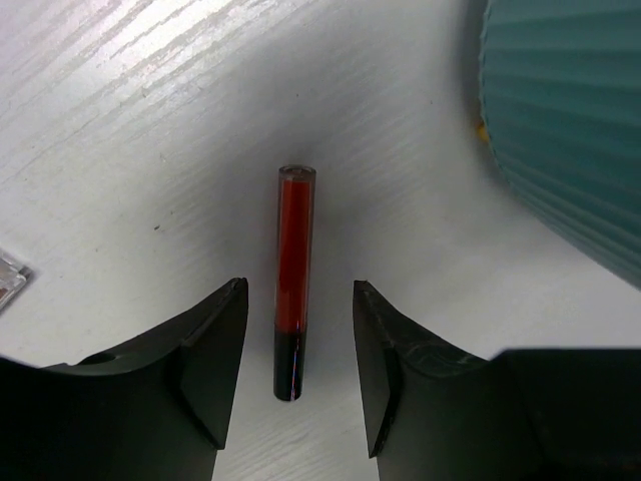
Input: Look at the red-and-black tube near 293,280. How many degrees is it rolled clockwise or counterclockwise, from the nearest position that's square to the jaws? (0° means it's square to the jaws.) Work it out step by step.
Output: Ends: upper 299,165; lower 287,400
Axis, lower to upper (right, down, forward): x=0.07, y=-0.90, z=-0.42
Fingers: x=0.00, y=-0.77, z=0.64
Result: 4° CW
